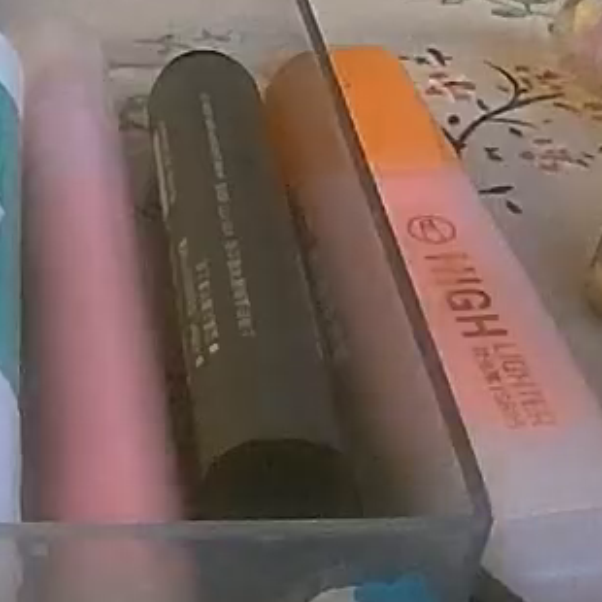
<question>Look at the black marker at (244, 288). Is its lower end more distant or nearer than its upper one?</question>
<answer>nearer</answer>
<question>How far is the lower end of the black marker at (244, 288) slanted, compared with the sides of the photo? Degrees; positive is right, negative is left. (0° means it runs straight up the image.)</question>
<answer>8</answer>
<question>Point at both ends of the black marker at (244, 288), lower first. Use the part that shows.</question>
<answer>(274, 527) and (211, 49)</answer>
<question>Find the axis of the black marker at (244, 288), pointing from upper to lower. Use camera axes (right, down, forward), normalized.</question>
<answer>x=0.11, y=0.60, z=-0.79</answer>
